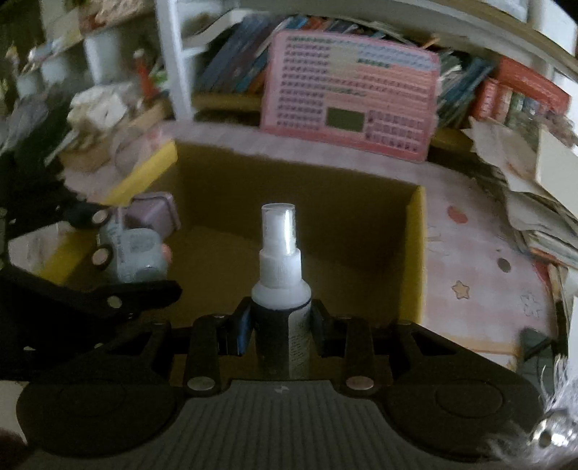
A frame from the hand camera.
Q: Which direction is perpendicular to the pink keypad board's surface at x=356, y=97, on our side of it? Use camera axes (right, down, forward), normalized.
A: [-0.27, 0.35, -0.90]
